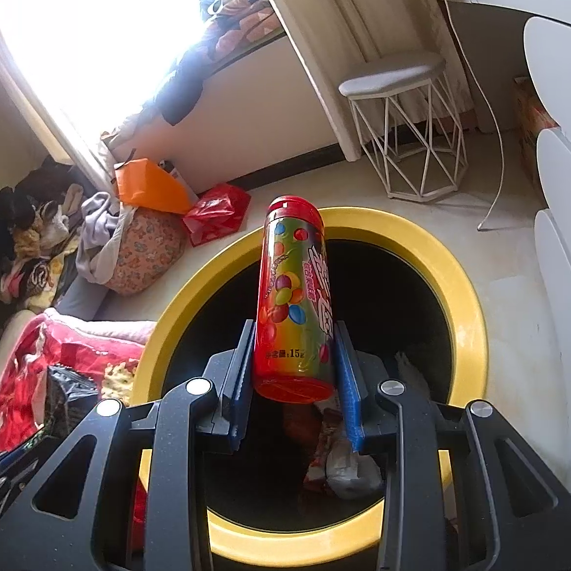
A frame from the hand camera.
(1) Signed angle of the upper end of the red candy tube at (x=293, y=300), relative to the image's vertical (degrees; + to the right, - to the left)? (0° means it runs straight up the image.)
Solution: 0
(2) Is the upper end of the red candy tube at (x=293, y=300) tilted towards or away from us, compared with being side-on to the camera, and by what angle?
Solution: away by 36°
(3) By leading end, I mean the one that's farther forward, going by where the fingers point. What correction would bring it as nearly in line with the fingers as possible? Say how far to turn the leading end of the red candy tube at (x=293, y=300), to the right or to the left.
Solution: 0°
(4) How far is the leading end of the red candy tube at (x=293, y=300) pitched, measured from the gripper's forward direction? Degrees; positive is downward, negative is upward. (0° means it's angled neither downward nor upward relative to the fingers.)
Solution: -35
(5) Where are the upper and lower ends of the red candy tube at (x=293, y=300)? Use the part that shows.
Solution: (x=293, y=196) and (x=294, y=405)
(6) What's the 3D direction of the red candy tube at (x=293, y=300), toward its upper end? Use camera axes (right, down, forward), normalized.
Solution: (0.02, -0.82, 0.57)
